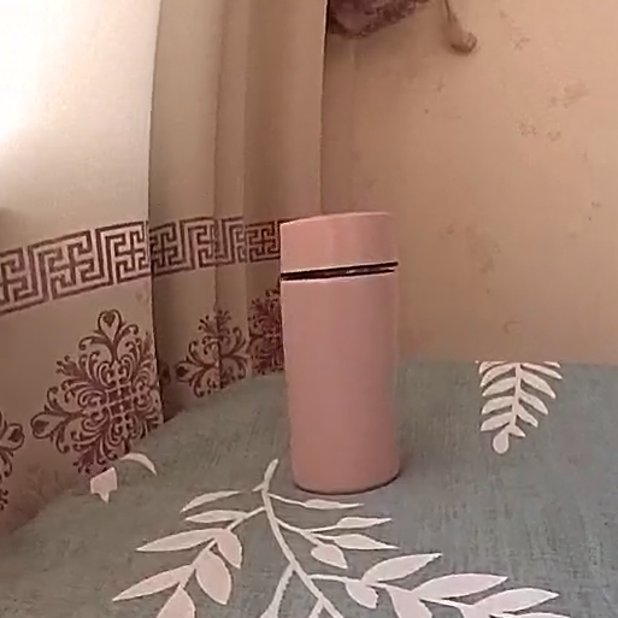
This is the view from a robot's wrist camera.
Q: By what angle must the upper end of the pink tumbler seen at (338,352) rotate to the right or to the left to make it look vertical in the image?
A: Turn it 1° right.
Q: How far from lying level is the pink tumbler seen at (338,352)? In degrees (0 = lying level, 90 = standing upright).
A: 88°.
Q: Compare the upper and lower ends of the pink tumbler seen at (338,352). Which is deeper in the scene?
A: Lower.
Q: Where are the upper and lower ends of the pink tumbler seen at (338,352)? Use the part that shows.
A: (337,213) and (343,493)
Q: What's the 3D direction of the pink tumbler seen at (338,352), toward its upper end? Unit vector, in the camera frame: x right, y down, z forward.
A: (-0.06, -0.99, -0.14)
